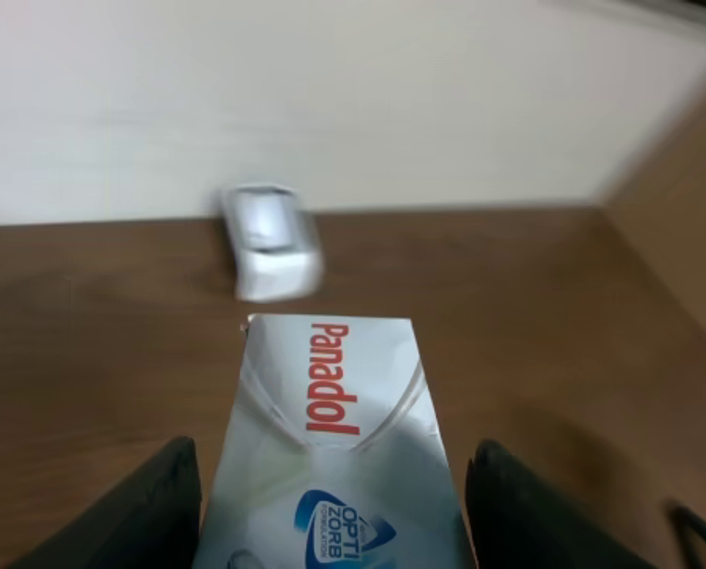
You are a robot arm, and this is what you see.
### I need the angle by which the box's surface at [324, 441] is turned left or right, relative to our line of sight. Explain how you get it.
Normal (right, down, forward): [-0.01, -0.79, -0.61]
Result: 3 degrees left

